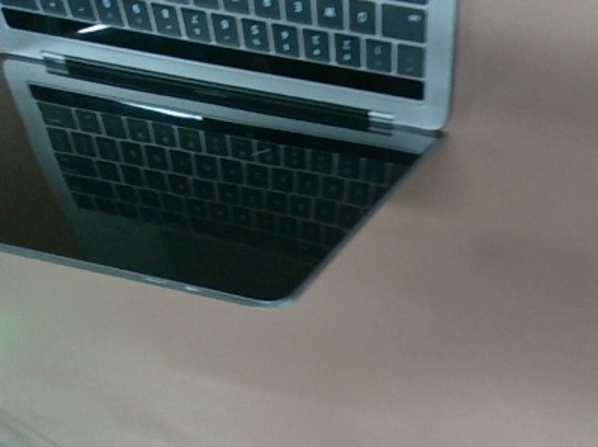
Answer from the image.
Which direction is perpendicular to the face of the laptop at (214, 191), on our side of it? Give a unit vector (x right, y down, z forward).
[-0.05, -0.92, -0.39]
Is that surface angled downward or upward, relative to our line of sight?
Up
